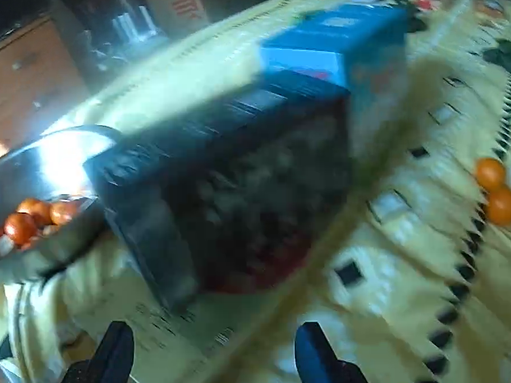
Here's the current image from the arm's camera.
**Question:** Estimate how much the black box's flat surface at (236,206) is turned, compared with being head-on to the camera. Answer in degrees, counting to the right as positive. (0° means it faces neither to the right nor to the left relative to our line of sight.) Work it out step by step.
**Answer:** Normal (right, down, forward): [0.62, 0.36, -0.69]
Result: 40

